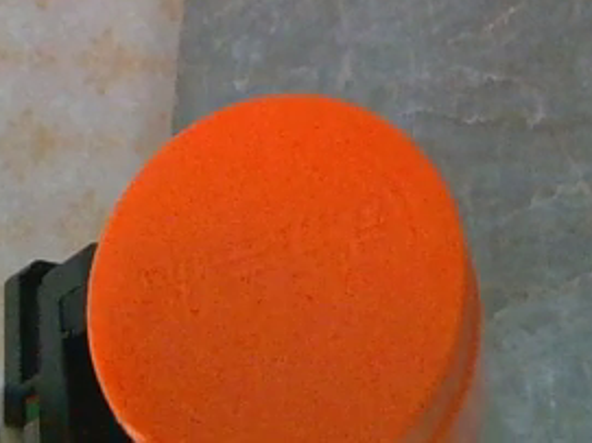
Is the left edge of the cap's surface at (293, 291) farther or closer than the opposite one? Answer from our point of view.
Farther.
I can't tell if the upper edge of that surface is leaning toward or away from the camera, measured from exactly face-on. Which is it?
Away.
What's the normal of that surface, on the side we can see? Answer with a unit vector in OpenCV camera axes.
(-0.17, -0.32, -0.93)
